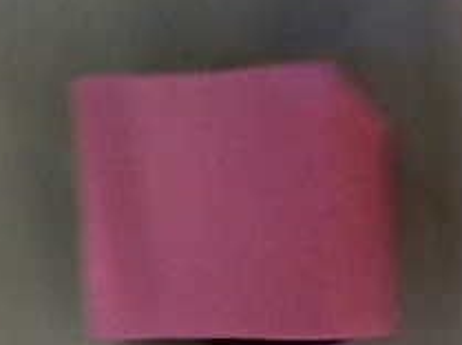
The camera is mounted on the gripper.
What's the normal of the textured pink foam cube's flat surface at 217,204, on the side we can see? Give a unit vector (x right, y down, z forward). [-0.39, -0.14, -0.91]
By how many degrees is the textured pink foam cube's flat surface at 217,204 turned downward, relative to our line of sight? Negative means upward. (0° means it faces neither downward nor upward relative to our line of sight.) -7
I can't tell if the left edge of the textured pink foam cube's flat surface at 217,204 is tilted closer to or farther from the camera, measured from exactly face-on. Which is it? farther from the camera
